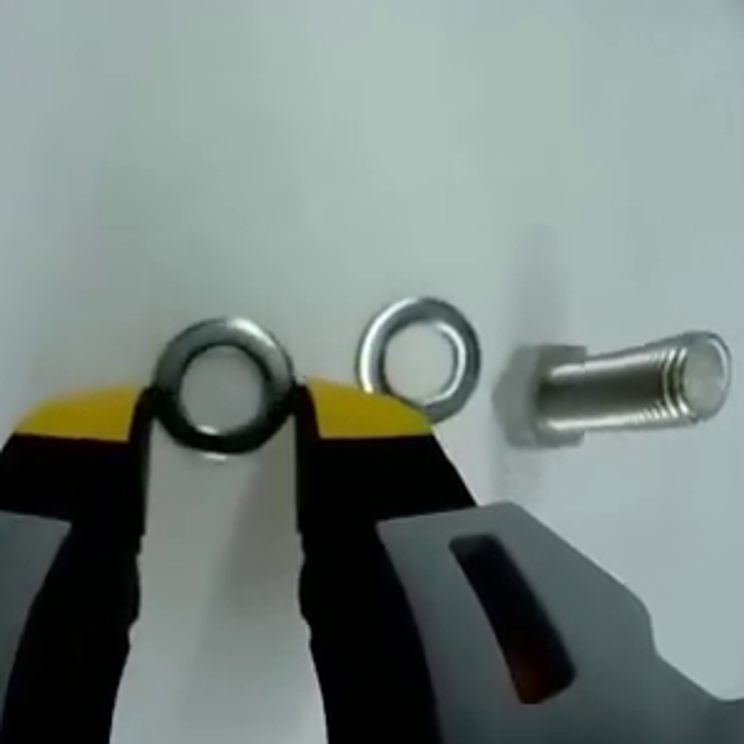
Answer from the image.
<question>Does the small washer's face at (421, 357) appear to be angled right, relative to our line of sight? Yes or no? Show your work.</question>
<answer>Normal (right, down, forward): (0.26, -0.04, -0.96)
Result: yes</answer>
